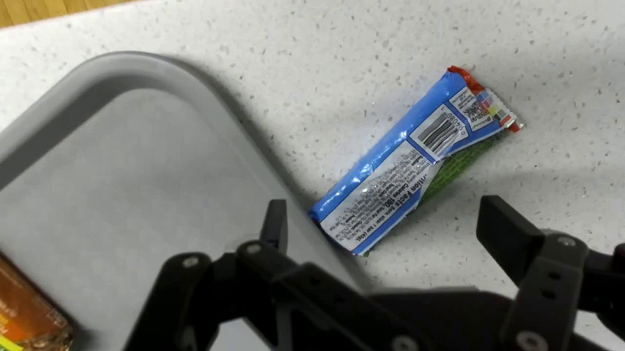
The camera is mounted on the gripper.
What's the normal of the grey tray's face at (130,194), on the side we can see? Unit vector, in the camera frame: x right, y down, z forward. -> x=-0.06, y=0.36, z=-0.93
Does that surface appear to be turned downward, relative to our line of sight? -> yes
